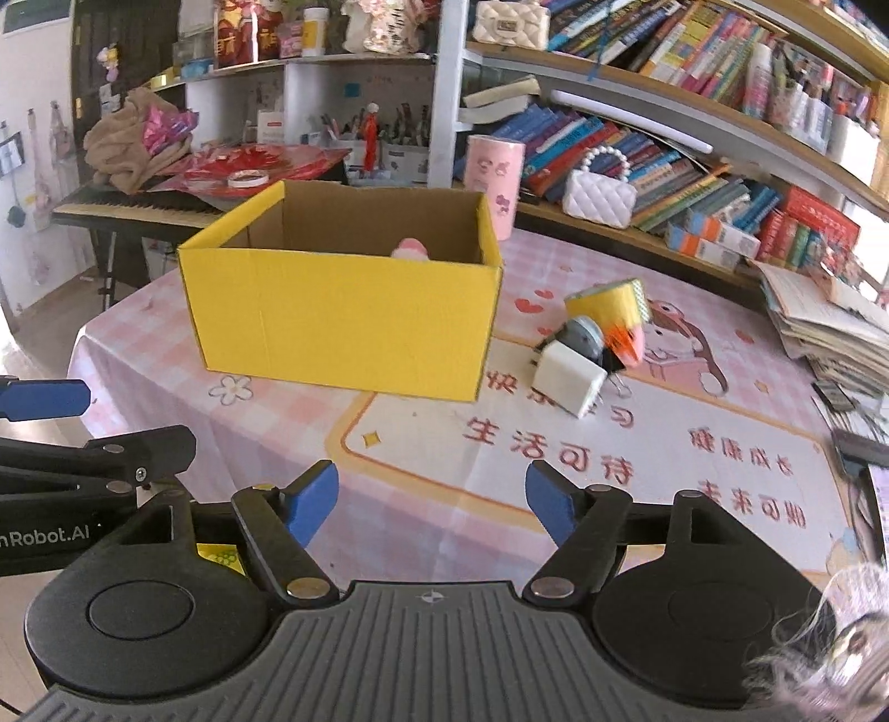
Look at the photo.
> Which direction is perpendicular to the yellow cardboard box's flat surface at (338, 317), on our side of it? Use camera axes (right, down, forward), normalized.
[-0.02, 0.61, -0.79]
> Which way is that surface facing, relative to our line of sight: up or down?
down
